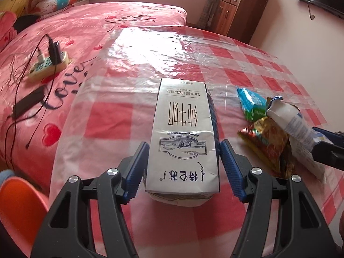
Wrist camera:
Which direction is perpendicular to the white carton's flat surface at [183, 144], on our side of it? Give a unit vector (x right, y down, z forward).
(0.03, -0.57, -0.82)
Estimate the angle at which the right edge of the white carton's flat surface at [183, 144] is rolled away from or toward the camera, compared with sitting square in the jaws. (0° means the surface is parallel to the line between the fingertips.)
away by 5 degrees
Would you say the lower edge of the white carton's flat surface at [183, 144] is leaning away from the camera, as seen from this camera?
no
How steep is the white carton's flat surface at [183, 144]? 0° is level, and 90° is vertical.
6 degrees
